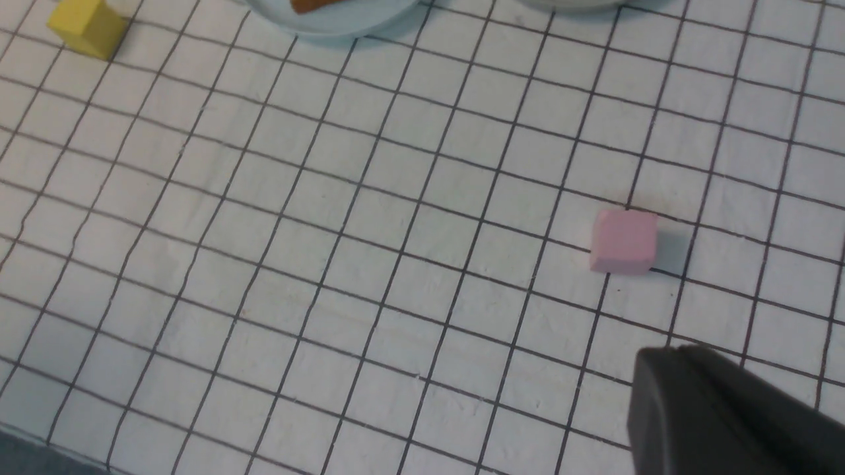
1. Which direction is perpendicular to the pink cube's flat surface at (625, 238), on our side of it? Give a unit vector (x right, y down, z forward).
(-0.14, -0.29, -0.95)
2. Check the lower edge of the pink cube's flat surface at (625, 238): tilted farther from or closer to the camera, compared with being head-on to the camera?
closer
